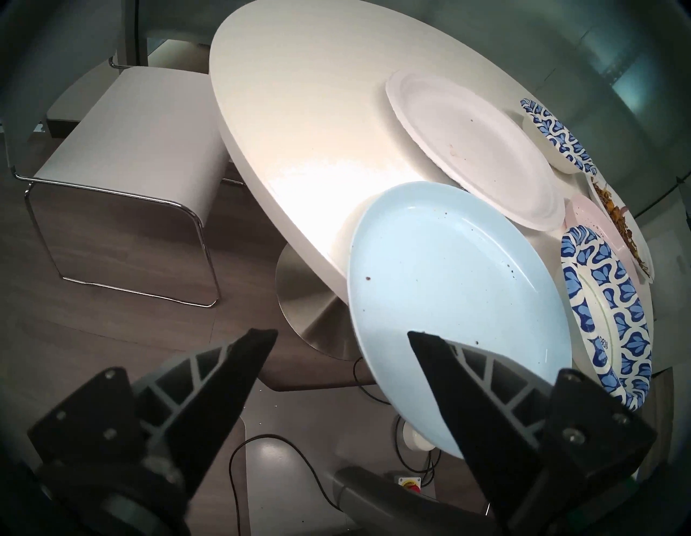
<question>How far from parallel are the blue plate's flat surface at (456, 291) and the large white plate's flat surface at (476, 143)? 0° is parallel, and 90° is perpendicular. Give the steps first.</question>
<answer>Normal (right, down, forward): [0.35, -0.41, -0.84]
Other normal: [0.36, -0.39, -0.85]
Result: 2°</answer>
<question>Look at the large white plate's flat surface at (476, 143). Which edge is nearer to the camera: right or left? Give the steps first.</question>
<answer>Normal (right, down, forward): [0.36, -0.39, -0.85]
Result: left</answer>
